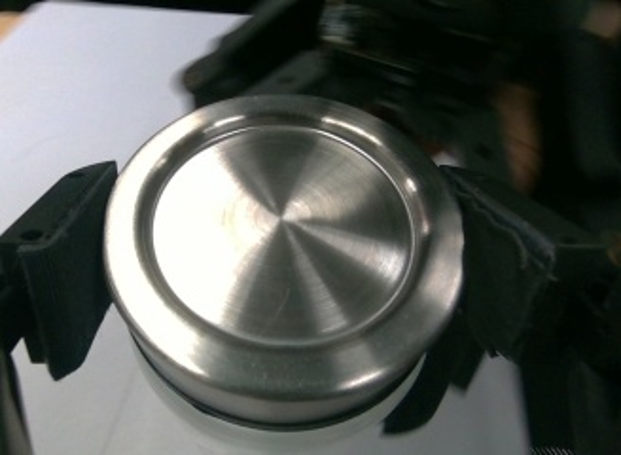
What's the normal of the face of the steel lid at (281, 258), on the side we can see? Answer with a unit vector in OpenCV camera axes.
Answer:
x=0.13, y=-0.50, z=-0.86
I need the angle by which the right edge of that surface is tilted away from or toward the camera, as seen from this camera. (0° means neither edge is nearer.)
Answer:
4 deg away from the camera
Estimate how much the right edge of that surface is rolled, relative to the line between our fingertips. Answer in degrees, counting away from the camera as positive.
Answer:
0
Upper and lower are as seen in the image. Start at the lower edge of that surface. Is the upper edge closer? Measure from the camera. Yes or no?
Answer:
No
